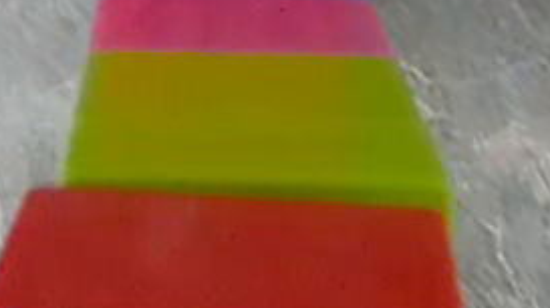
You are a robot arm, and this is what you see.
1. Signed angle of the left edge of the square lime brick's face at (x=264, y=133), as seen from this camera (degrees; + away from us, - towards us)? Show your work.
Normal (right, down, forward): (0.02, -0.93, -0.37)
Result: -3
